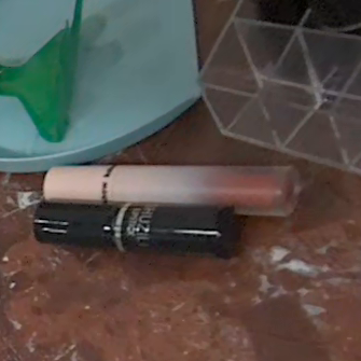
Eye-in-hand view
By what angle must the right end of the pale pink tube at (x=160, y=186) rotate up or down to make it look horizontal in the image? Turn it 1° up.
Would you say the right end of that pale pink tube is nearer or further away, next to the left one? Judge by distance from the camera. Nearer.
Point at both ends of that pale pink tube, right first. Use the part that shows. (x=299, y=189) and (x=42, y=184)
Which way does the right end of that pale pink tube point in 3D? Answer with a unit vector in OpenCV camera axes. (0.95, 0.05, -0.29)
